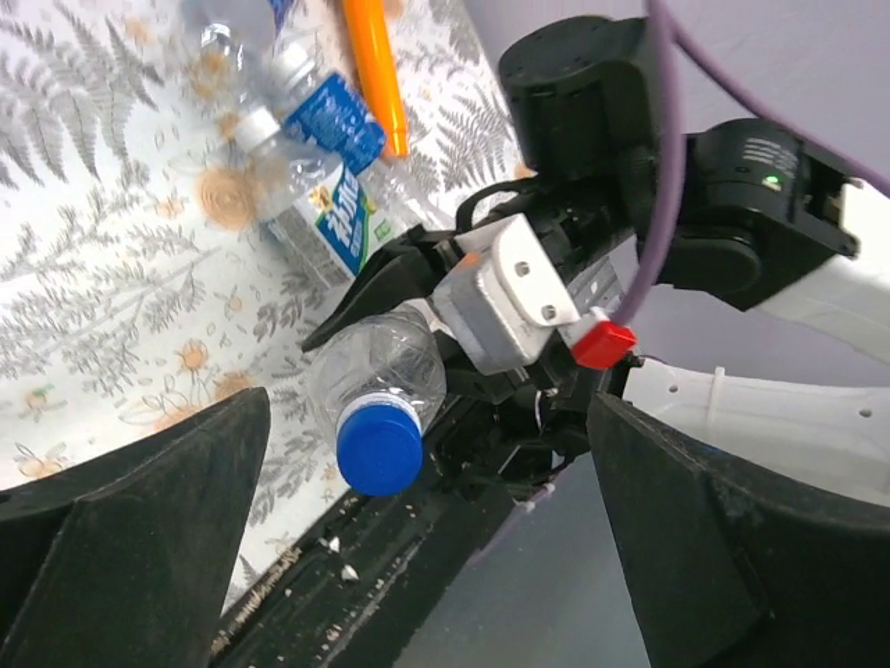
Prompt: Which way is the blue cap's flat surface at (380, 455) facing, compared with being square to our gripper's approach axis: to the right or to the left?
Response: to the right

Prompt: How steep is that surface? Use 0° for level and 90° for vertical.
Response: 38°

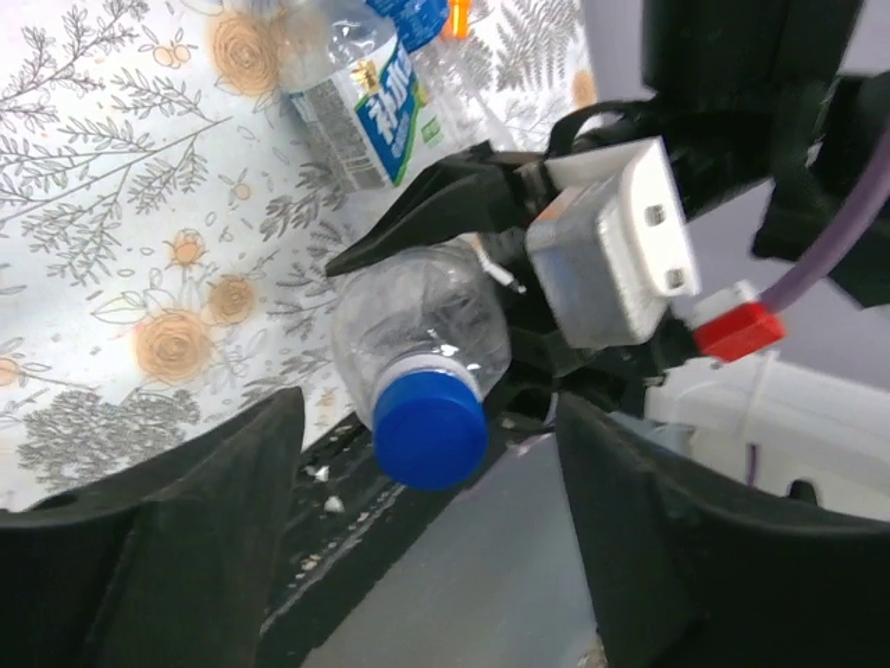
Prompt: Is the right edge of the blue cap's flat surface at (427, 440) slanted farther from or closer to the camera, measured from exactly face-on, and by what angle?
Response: 6° farther from the camera

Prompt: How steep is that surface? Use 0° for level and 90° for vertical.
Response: 40°

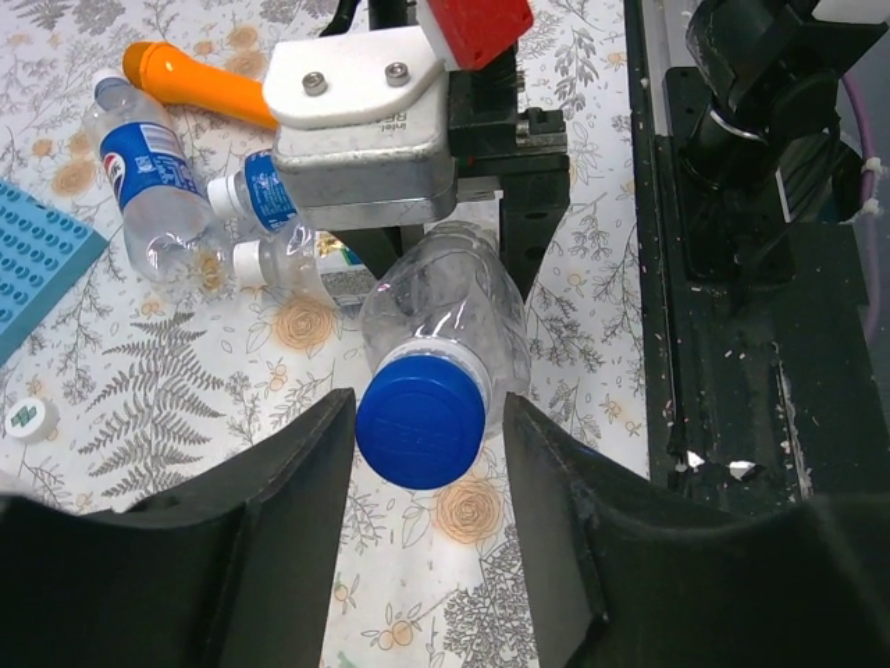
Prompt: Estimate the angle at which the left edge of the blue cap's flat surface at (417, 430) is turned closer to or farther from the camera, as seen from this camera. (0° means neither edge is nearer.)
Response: 9° farther from the camera

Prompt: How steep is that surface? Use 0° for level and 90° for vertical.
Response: 38°

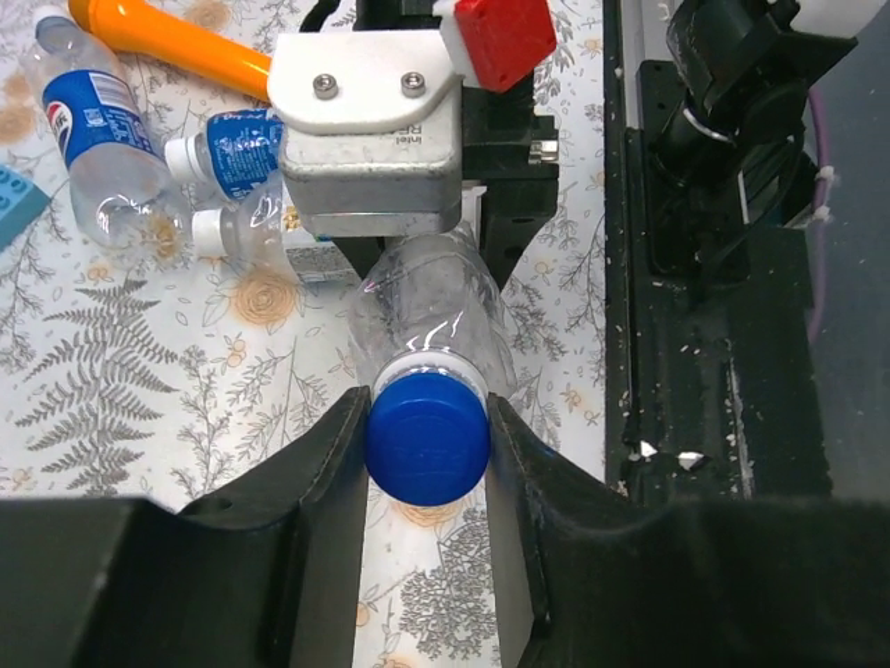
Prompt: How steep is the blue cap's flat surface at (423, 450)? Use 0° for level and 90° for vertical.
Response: 37°

